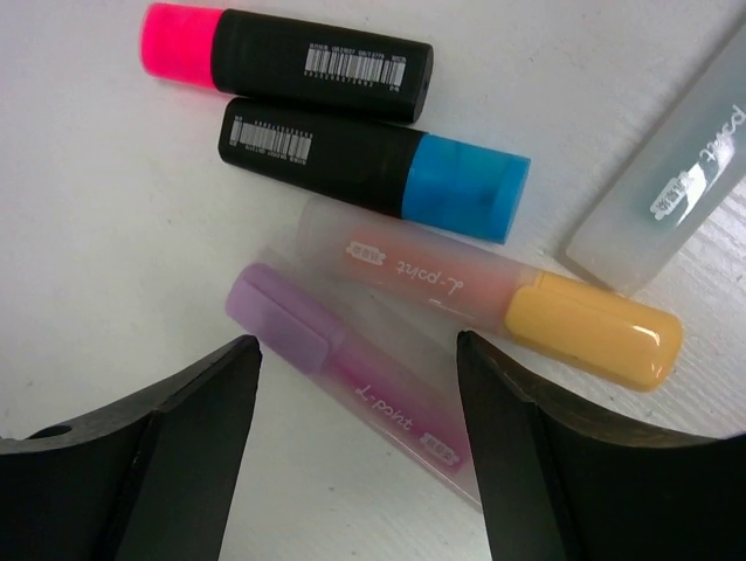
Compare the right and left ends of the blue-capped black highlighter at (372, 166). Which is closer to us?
the right end
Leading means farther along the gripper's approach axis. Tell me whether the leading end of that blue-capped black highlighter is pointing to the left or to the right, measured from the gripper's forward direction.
to the left
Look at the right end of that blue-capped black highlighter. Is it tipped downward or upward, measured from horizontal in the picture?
downward
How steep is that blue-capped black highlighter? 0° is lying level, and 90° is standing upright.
2 deg
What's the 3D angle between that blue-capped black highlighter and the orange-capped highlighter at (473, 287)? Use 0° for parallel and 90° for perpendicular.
2 deg
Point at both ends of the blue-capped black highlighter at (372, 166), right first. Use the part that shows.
(517, 205) and (221, 127)
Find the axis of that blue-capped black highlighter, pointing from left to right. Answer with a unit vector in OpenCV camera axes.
[0.89, 0.32, -0.32]
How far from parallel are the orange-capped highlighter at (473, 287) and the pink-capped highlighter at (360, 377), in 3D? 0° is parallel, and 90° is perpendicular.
18 deg
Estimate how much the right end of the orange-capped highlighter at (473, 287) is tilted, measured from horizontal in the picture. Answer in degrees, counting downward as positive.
21
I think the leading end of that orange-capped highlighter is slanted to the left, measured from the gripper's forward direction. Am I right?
yes
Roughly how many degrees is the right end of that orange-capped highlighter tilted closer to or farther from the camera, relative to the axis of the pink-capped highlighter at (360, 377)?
closer to the camera by 9 deg
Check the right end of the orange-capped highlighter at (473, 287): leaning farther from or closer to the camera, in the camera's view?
closer to the camera
